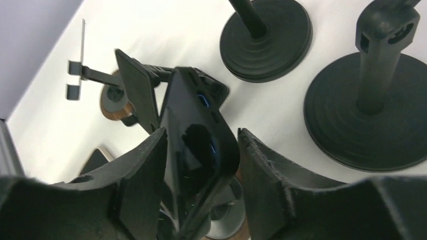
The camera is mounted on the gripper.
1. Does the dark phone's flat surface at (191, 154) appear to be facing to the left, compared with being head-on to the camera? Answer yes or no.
yes
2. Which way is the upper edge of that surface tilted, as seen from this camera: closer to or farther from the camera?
closer
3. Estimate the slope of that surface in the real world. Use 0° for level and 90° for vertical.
28°
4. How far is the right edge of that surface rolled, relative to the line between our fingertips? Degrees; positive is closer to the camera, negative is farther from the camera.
52
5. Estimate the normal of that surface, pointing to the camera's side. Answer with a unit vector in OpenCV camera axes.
[-0.77, 0.07, -0.64]
